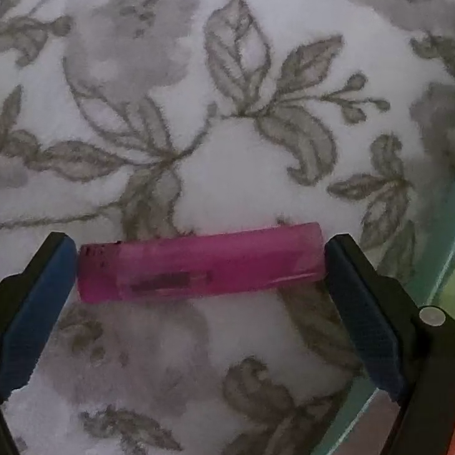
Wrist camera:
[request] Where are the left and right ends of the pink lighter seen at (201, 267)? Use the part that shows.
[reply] (75, 275) and (326, 248)
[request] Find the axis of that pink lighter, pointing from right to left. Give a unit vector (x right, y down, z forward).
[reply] x=-0.99, y=0.12, z=-0.03
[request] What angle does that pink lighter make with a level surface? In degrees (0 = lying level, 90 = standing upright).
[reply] 1 degree
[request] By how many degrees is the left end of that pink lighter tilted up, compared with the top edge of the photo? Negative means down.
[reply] -6
